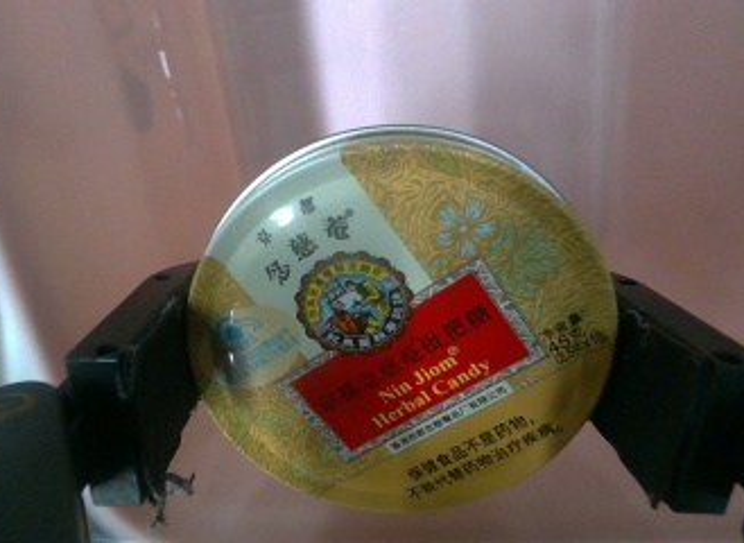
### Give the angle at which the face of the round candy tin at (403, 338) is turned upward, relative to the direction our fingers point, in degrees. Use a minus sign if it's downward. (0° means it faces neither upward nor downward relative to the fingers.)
-2

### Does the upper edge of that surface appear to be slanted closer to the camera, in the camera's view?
yep

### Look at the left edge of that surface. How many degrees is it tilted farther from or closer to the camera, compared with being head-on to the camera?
4 deg closer

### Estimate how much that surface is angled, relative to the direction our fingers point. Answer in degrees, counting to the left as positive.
4

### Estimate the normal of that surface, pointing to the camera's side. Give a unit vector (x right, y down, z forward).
(0.01, 0.34, -0.94)

